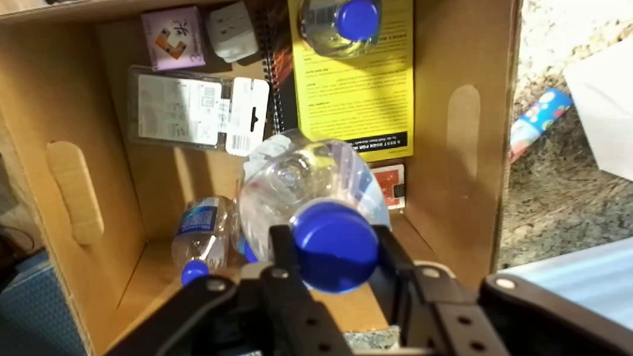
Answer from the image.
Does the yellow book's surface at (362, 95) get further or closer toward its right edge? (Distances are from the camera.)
Further.
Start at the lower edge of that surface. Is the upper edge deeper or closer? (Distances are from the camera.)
Closer.
